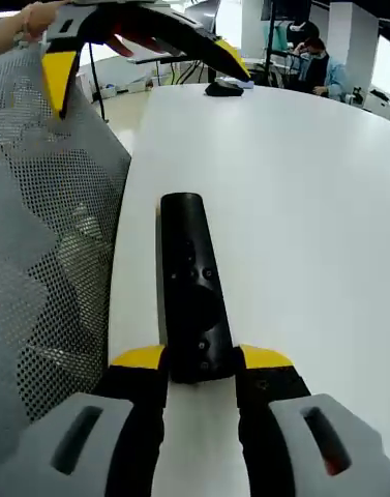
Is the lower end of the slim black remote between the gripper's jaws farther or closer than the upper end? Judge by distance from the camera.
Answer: Closer
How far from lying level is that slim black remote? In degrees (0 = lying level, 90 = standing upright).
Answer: 1°
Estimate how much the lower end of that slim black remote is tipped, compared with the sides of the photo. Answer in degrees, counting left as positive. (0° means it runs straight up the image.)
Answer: -7
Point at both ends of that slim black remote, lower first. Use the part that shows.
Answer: x=204, y=381 and x=181, y=192
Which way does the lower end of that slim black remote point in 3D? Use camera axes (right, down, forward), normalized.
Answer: (0.11, 0.79, -0.60)
